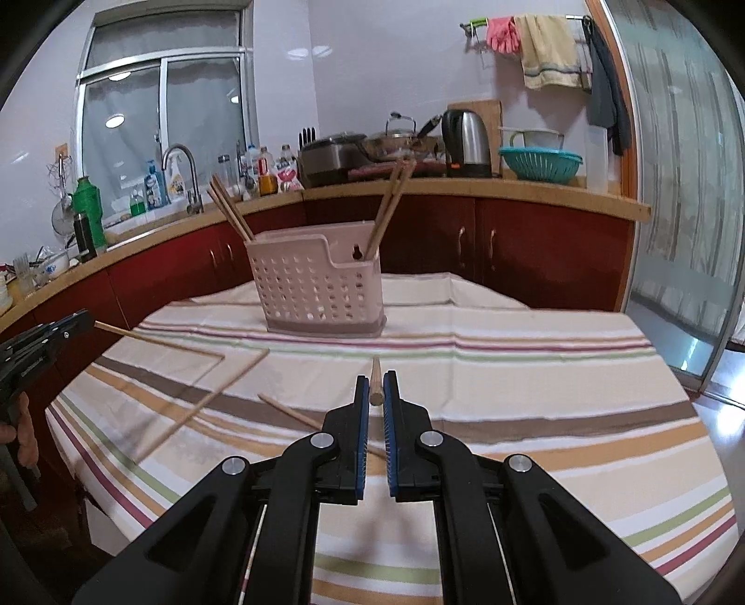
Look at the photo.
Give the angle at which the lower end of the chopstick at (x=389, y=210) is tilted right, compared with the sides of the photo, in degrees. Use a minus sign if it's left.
-26
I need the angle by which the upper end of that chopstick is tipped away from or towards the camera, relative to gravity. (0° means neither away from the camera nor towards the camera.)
Towards the camera by 21 deg
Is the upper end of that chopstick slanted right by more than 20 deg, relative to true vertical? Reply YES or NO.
YES
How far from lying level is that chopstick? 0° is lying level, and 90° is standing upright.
56 deg
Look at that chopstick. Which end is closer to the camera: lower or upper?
The upper end
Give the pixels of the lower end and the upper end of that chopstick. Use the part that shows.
(x=365, y=260) and (x=414, y=160)
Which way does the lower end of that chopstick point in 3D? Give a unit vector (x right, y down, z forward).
[-0.35, 0.64, 0.68]
